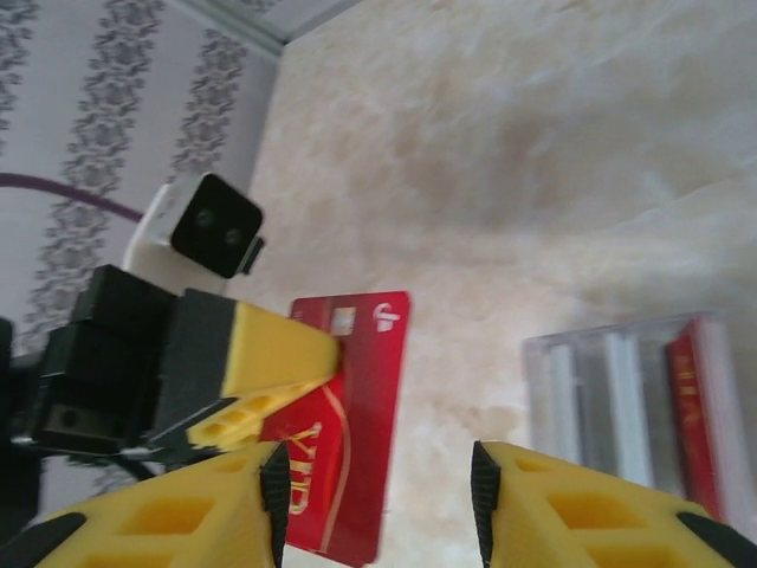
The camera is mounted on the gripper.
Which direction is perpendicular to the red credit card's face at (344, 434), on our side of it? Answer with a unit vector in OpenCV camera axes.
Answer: [-0.49, -0.39, -0.78]
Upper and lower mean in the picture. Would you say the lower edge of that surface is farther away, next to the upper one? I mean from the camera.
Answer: no
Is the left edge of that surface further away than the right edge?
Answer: yes
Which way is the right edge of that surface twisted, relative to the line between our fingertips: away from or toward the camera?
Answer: toward
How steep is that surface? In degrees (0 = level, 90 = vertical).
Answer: 20°
